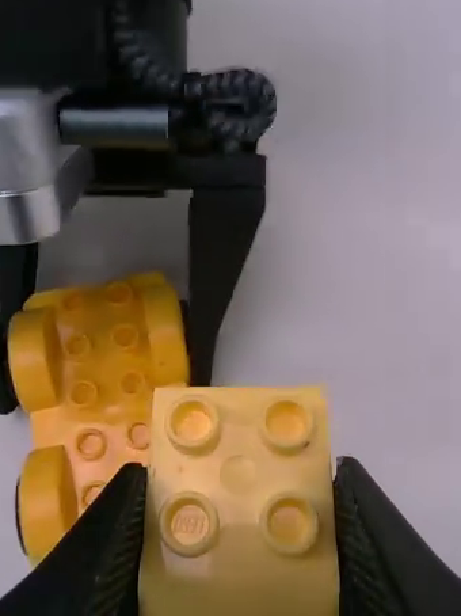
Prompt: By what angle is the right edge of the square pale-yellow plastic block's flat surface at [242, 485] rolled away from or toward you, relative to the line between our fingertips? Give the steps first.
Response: Normal (right, down, forward): [0.01, -0.46, -0.89]
Line between the fingertips: [1.00, -0.01, -0.02]
Result: away from me by 2°

